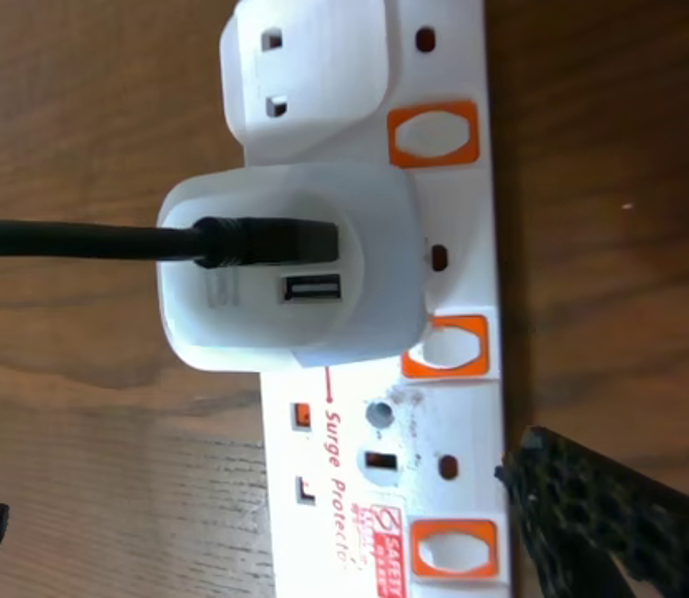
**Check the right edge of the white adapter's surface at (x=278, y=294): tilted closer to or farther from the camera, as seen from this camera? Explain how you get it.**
Normal (right, down, forward): (-0.26, 0.16, -0.95)
Result: Closer to the camera.

